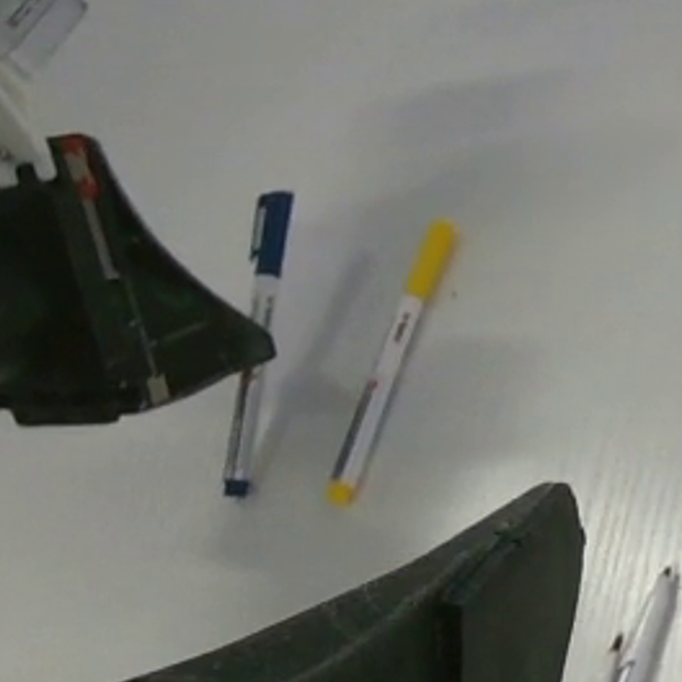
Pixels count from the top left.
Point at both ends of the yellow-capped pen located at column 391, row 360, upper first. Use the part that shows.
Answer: column 446, row 221 and column 334, row 503
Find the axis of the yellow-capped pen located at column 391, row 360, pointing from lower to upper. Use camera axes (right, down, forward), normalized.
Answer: x=0.35, y=-0.88, z=0.32
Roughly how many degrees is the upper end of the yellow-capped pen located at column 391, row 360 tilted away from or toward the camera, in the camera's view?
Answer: away by 19°
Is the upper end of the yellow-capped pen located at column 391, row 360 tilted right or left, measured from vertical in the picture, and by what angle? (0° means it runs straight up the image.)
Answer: right by 22°
